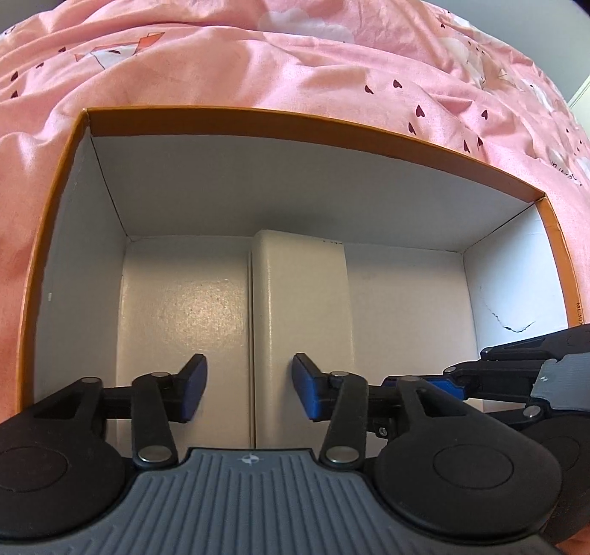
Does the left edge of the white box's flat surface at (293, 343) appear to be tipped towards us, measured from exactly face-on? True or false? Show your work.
Normal (right, down, forward): x=0.31, y=-0.26, z=-0.91
Result: true
